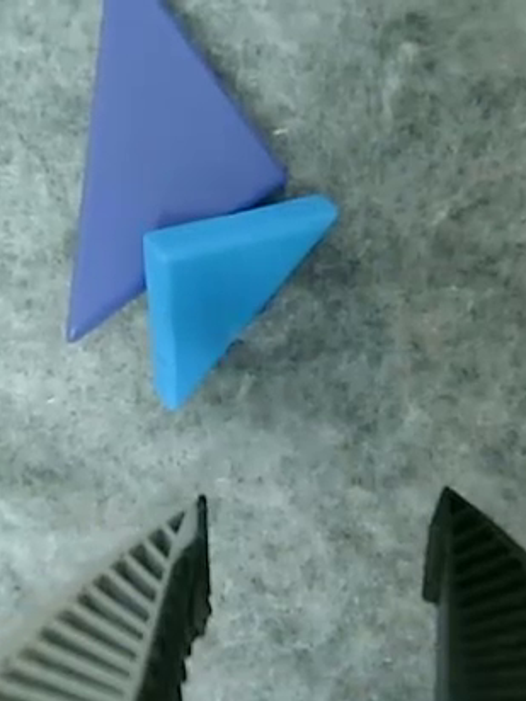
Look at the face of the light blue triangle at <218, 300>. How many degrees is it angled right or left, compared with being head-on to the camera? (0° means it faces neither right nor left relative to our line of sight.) right by 28 deg
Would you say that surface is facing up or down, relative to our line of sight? down
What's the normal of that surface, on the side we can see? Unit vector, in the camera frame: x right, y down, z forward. [0.46, 0.52, -0.72]
